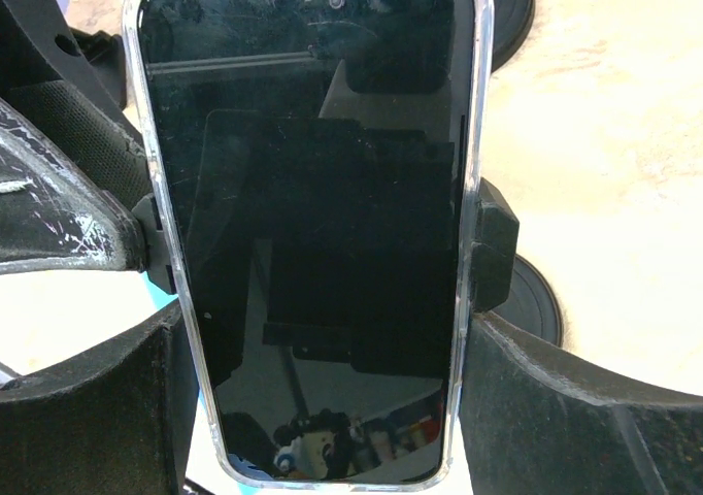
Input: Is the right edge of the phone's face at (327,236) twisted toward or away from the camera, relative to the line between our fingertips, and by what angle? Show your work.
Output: Normal (right, down, forward): (-0.01, 0.35, -0.94)
Line between the fingertips: (1.00, 0.00, 0.04)
Result: 3 deg toward the camera
